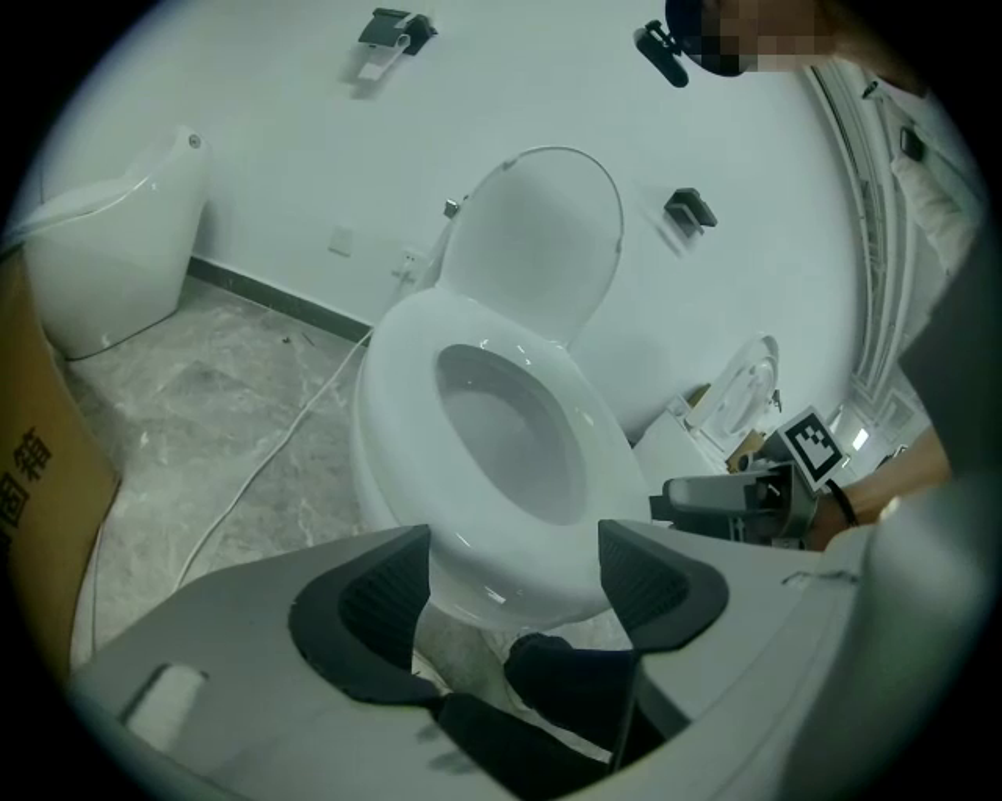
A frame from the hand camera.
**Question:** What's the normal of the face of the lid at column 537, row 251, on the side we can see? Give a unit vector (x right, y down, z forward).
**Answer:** [0.19, 0.42, -0.89]

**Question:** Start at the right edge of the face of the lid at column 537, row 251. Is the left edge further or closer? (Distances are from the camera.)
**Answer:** closer

